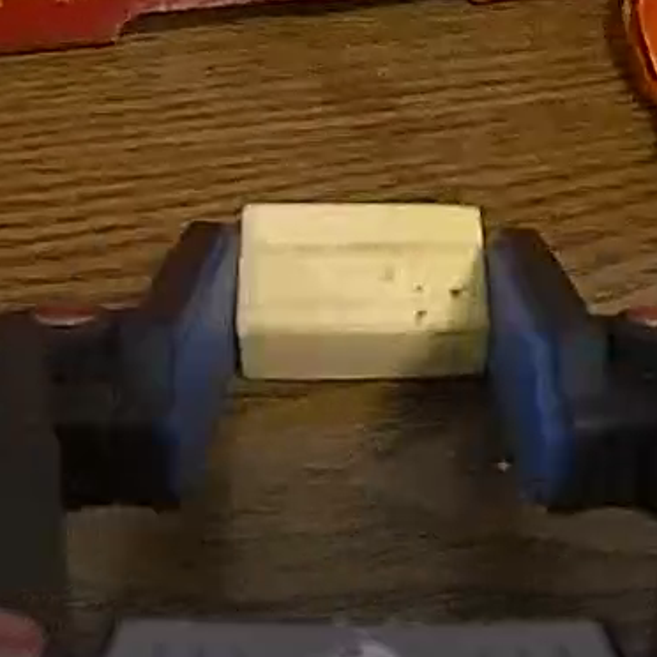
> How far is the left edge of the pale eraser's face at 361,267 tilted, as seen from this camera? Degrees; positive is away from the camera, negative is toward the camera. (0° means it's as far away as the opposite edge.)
-3
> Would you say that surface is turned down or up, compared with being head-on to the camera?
up
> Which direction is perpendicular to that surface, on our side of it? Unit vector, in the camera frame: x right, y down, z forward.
(0.02, -0.55, -0.83)
